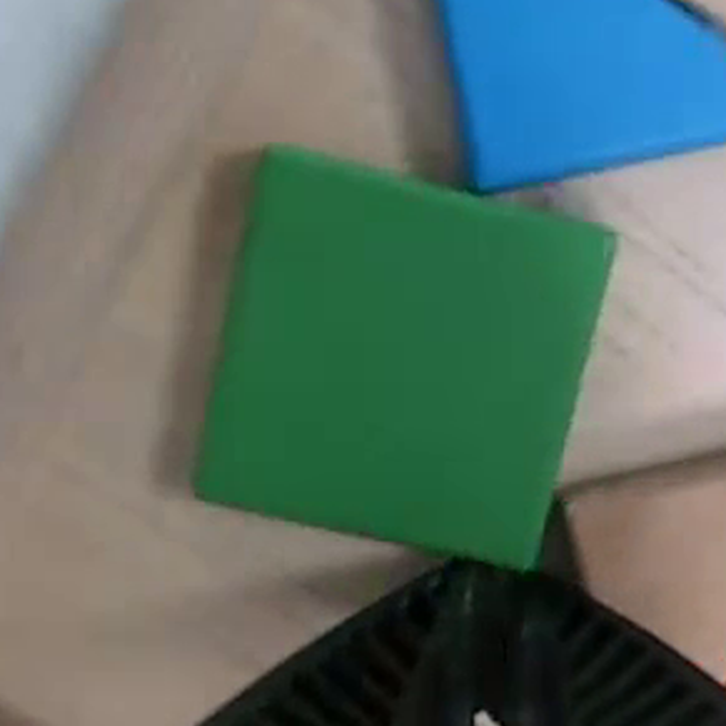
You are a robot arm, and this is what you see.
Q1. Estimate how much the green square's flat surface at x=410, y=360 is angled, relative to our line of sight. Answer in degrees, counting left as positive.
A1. 5

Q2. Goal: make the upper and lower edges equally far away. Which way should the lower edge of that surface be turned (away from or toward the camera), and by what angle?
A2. turn it 7 deg toward the camera

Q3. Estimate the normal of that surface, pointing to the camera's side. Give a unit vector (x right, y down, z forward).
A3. (-0.13, 0.13, -0.98)

